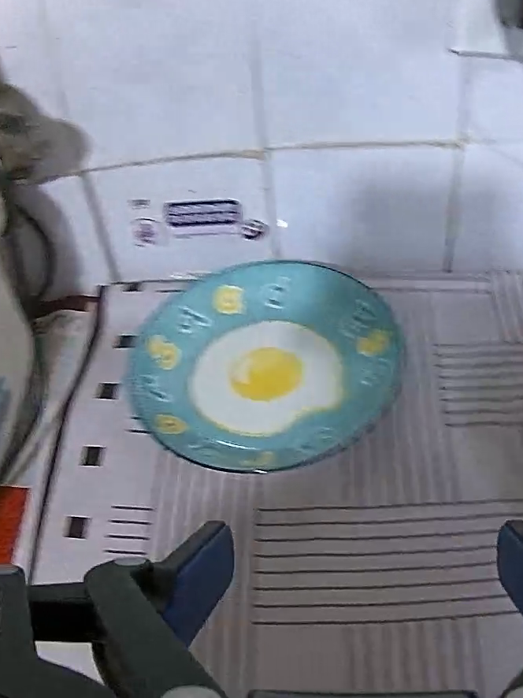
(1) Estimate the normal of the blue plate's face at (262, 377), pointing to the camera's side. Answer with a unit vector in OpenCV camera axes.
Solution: [-0.12, -0.68, -0.72]
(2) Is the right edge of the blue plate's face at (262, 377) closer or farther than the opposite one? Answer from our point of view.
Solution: closer
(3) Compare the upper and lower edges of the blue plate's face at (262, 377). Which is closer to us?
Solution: the lower edge
